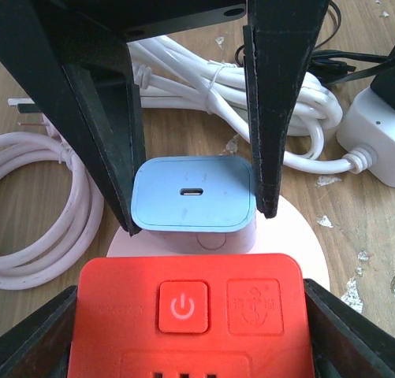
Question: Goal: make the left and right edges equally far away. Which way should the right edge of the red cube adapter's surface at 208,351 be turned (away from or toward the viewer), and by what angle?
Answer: Turn it away from the viewer by 5°

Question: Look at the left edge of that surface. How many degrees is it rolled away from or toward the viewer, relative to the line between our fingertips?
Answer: Away by 8°

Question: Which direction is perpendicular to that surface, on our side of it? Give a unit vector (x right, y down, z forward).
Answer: (-0.12, -0.39, -0.91)

